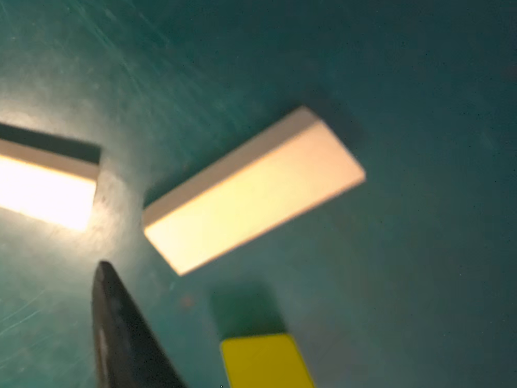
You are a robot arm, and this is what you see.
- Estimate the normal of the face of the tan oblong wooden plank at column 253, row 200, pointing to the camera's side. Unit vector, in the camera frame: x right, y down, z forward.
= [0.22, 0.49, -0.84]
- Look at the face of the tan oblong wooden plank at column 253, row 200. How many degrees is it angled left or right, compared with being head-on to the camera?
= Right by 14°
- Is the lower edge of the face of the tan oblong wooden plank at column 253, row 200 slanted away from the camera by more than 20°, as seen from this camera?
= Yes
